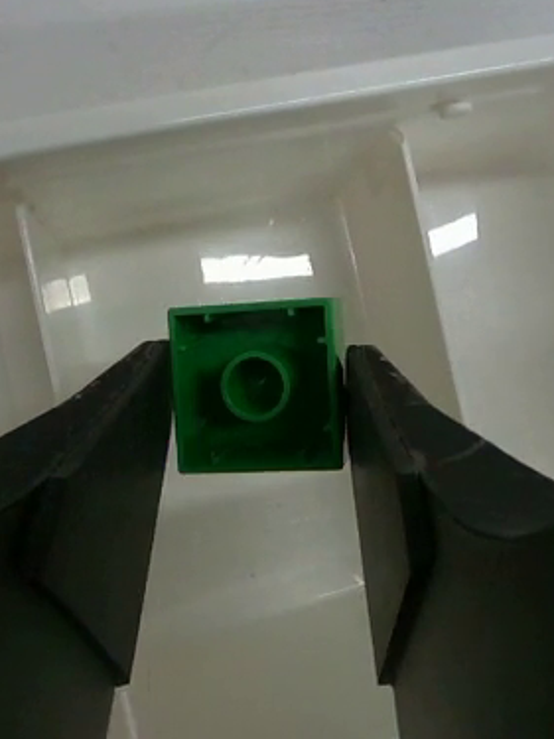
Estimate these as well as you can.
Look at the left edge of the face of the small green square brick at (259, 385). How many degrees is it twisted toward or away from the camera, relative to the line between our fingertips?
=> 5 degrees away
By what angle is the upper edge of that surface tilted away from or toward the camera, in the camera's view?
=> 4 degrees toward
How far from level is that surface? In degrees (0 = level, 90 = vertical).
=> 15 degrees
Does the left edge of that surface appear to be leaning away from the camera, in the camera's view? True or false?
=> true
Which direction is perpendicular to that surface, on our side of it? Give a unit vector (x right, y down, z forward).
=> (-0.12, 0.06, -0.99)
